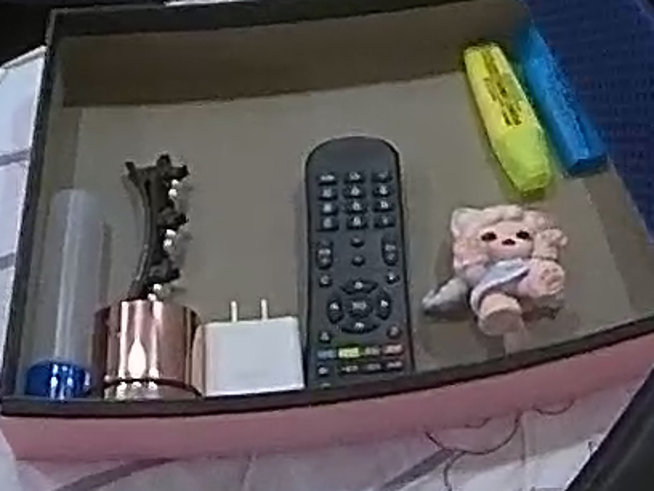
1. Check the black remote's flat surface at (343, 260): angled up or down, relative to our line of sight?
up
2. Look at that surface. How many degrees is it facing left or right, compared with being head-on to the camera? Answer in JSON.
{"direction": "right", "degrees": 1}
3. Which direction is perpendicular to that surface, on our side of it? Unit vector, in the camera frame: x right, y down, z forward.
(0.01, -0.49, -0.87)
